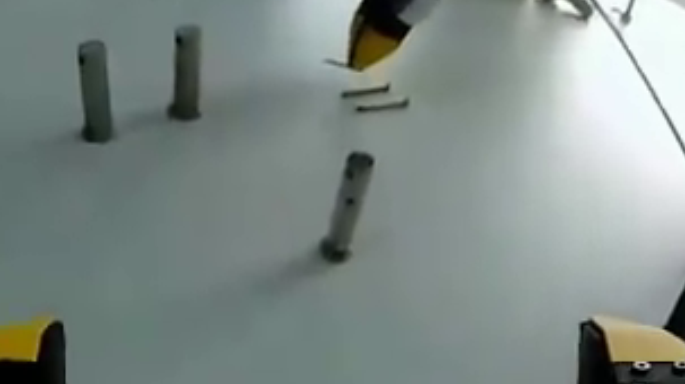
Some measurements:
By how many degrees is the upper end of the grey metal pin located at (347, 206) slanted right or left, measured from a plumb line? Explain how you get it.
Ends: upper (363, 152); lower (331, 261)
Axis, lower to upper (right, down, forward): (0.20, -0.74, -0.64)
Up: (0.19, -0.74, -0.64)
Result: 0°

